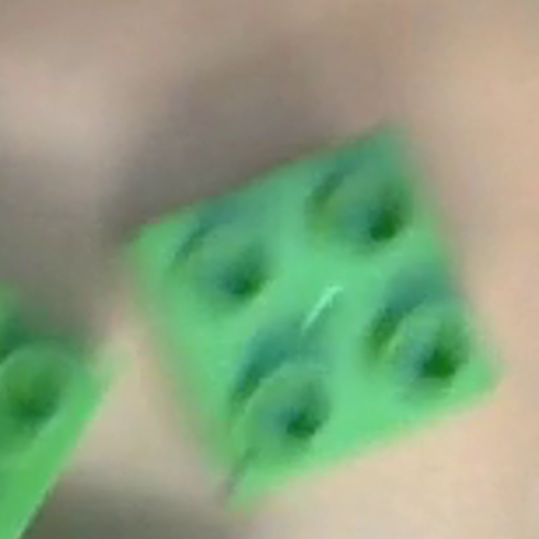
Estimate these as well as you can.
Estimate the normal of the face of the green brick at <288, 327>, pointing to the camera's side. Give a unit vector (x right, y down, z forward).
(0.16, -0.03, -0.99)
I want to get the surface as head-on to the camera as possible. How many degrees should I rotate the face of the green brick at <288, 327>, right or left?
Turn it left by 10°
